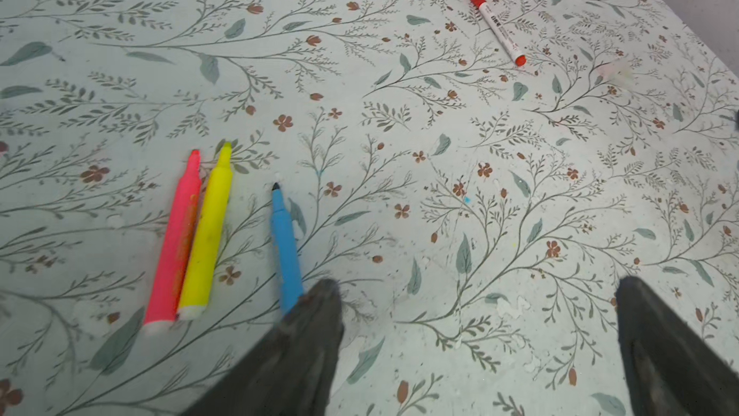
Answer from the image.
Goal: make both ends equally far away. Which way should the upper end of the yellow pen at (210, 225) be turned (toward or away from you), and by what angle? Turn it 24 degrees toward me.
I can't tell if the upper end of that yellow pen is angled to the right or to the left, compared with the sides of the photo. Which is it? To the right.
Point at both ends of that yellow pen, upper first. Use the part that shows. (228, 142) and (189, 320)
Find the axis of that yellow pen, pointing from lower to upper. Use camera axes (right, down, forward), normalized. (-0.07, -0.91, 0.41)
